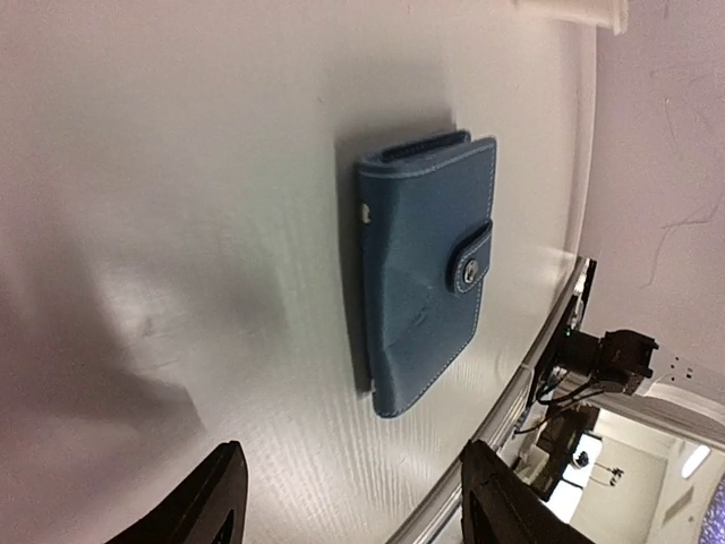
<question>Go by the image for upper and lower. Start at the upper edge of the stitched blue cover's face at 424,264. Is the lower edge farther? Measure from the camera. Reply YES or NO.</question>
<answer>YES</answer>
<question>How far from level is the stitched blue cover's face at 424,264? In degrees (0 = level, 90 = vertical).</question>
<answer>3°</answer>
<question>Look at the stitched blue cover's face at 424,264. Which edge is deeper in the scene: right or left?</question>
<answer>right</answer>
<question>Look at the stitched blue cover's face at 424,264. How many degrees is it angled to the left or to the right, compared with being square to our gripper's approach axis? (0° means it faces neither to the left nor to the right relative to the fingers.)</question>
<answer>right by 45°</answer>
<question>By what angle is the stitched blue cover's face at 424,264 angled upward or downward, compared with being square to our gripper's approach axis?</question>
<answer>0°</answer>
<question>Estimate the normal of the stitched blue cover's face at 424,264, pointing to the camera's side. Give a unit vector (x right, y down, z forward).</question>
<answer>[0.73, 0.31, -0.62]</answer>
